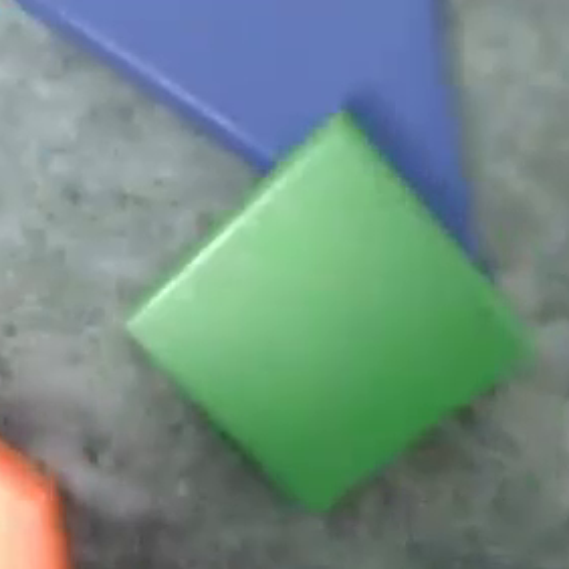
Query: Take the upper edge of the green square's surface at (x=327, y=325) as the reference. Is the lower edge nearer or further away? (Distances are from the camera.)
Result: further away
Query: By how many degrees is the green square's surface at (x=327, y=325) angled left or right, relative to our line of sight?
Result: 0°
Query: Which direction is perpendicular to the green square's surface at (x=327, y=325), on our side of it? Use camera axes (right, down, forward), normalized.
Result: (-0.04, 0.18, -0.98)
